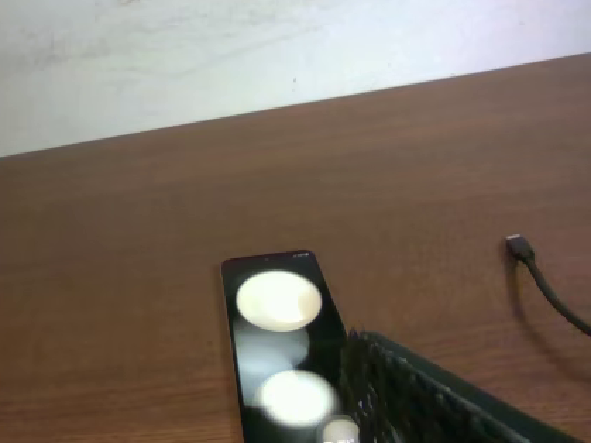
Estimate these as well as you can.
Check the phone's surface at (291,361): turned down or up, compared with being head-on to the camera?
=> up
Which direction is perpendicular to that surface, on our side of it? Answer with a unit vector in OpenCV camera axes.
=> x=-0.03, y=-0.80, z=-0.60
